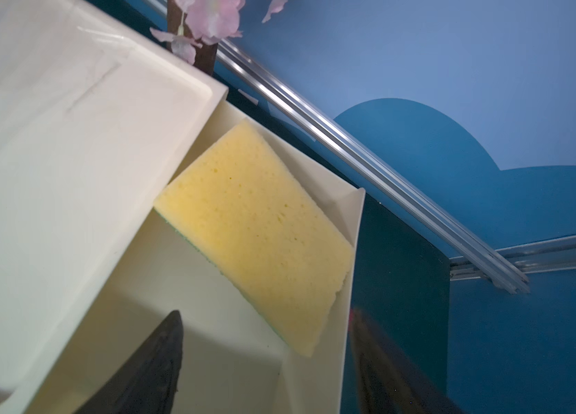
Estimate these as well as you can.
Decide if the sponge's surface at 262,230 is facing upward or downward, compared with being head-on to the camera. upward
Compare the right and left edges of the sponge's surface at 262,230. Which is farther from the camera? the right edge
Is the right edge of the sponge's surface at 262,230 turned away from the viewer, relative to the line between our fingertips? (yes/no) yes
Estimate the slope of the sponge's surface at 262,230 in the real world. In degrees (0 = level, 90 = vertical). 9°
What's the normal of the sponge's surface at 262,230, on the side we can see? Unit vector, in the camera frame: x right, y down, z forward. x=0.51, y=-0.21, z=-0.84
